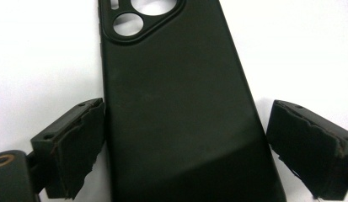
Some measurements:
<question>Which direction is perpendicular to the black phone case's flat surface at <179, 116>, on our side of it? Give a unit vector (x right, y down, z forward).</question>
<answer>(0.03, -0.31, -0.95)</answer>
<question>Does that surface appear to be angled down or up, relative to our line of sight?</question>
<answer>Up</answer>
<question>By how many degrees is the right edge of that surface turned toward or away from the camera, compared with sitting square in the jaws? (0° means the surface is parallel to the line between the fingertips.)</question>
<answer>Away from the camera by 1°</answer>
